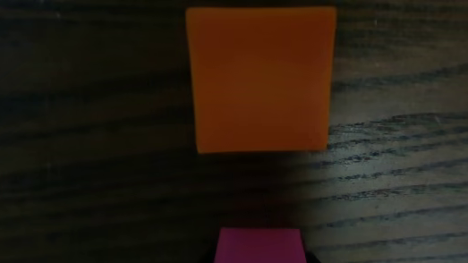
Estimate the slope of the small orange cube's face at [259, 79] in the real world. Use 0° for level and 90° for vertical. 1 deg
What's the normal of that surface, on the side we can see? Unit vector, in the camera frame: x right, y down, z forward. [-0.05, 0.26, -0.96]
